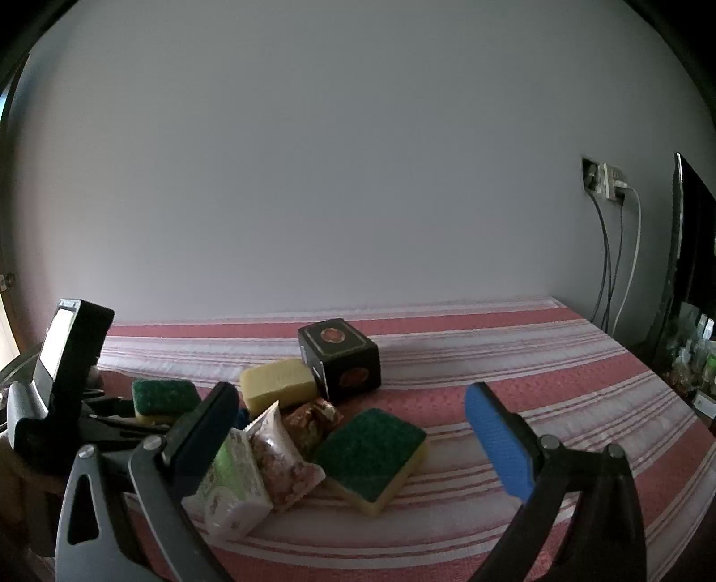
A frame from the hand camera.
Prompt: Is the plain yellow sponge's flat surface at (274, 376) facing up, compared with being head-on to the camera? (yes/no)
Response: yes

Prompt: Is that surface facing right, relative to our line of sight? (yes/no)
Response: no

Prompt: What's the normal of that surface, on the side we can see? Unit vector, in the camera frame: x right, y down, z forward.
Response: (-0.07, -0.94, -0.32)

